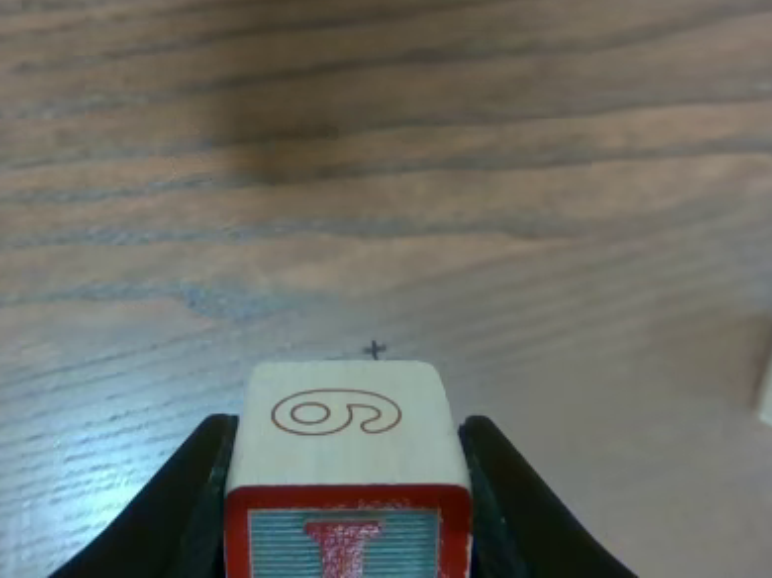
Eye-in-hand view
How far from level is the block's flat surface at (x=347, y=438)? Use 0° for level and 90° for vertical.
78 deg
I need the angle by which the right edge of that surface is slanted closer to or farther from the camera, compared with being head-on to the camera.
Closer to the camera by 2 deg
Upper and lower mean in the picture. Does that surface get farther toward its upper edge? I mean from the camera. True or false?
True
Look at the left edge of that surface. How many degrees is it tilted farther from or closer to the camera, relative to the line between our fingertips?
Farther from the camera by 2 deg
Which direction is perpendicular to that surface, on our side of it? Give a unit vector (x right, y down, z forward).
[0.00, -0.92, -0.38]
